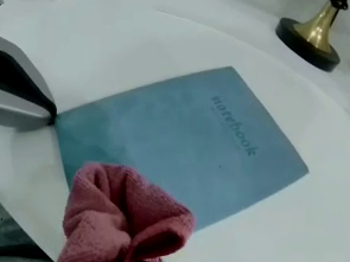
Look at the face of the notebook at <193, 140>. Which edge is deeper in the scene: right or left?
right
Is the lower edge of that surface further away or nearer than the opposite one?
nearer
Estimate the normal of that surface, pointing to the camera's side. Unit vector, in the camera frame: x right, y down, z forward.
x=0.17, y=-0.56, z=-0.81
